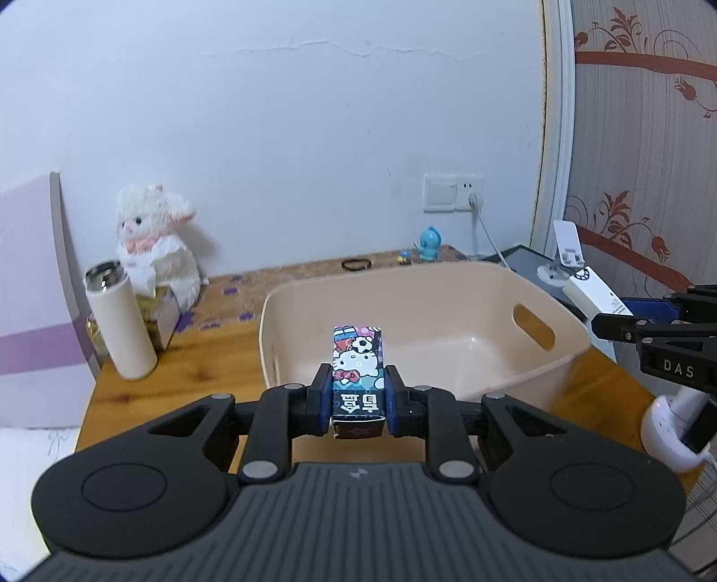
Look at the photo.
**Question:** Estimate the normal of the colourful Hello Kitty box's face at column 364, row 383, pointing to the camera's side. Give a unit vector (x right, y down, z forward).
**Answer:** (0.03, -0.78, -0.63)

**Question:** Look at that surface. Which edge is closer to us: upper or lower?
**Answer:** lower

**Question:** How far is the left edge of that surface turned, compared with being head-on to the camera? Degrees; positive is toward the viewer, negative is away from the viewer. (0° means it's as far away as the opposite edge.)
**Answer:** 3

